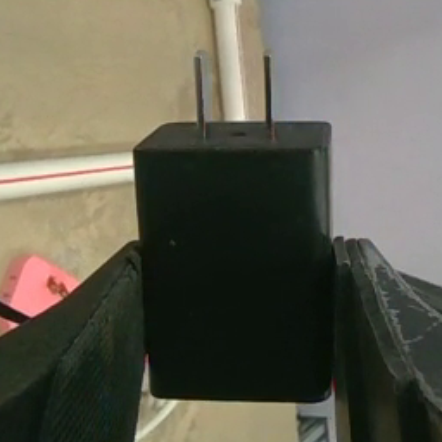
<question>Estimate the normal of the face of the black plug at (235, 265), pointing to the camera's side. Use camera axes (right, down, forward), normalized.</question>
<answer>[-0.09, 0.33, -0.94]</answer>
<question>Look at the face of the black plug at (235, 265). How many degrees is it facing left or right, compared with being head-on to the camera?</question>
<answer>Left by 4°.</answer>
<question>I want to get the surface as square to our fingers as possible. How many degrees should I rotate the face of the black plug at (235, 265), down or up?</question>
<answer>Turn it down by 37°.</answer>
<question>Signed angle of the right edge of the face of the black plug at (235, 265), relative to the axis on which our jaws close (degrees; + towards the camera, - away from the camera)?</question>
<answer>1</answer>
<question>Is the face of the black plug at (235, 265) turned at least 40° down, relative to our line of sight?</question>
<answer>No.</answer>
